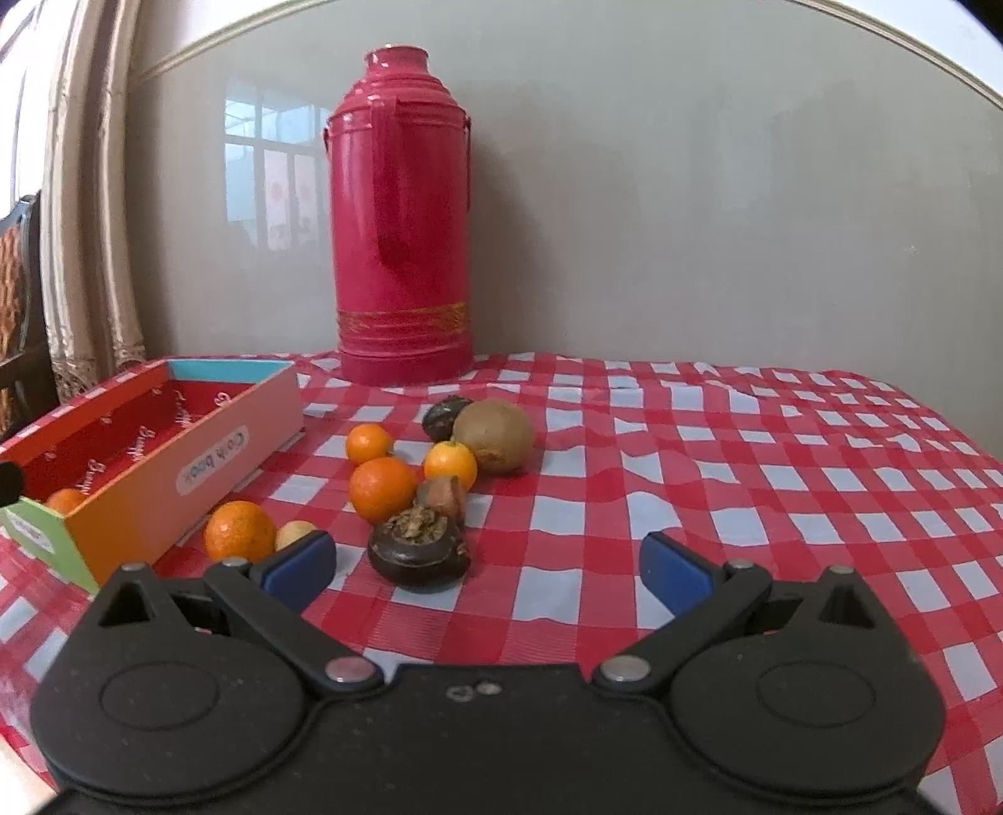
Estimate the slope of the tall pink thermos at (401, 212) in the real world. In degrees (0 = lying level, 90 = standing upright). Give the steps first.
Ends: upper (397, 44); lower (412, 384)
Axis, lower to upper (right, down, forward): (-0.01, -0.91, -0.41)
Up: (-0.01, -0.92, -0.39)
Result: 89 degrees
